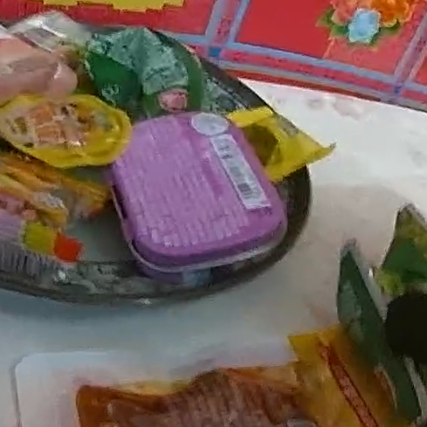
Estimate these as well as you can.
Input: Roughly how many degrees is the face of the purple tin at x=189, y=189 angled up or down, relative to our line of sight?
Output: up by 40°
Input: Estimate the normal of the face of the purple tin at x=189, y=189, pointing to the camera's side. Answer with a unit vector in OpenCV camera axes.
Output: [0.08, -0.61, -0.79]
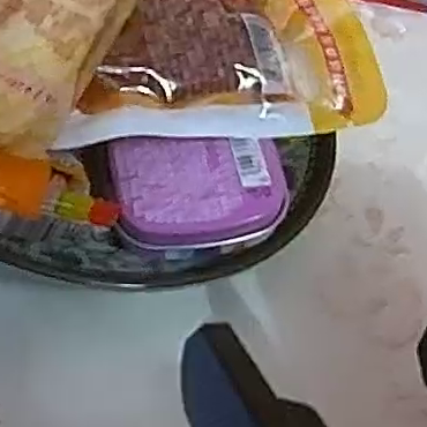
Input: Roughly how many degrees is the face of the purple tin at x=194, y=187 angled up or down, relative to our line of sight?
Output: up by 28°
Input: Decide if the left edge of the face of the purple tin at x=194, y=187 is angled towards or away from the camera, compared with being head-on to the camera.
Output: towards
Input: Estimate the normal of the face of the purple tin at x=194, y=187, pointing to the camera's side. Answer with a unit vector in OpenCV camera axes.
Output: [0.16, -0.43, -0.89]
